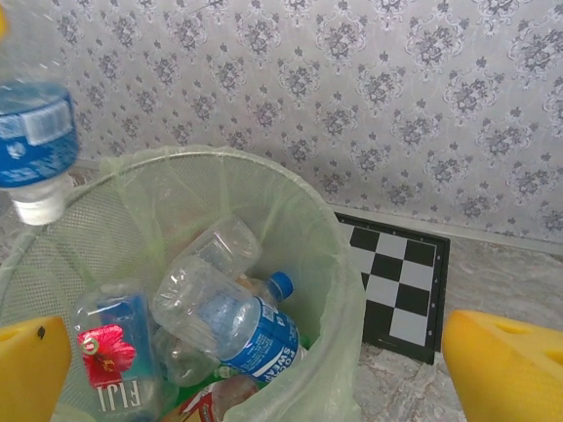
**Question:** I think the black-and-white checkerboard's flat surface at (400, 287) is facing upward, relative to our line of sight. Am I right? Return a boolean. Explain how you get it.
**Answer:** Normal (right, down, forward): [-0.05, -0.67, -0.74]
Result: true

